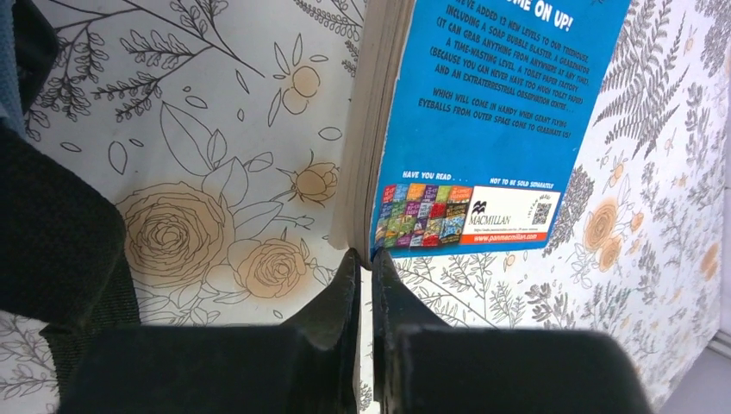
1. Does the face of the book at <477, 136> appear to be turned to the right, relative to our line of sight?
yes
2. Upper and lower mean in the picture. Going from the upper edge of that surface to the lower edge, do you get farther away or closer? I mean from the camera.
farther away
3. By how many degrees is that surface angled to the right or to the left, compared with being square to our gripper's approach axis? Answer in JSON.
{"direction": "right", "degrees": 33}
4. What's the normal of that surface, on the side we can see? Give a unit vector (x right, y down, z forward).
[0.49, 0.32, -0.81]
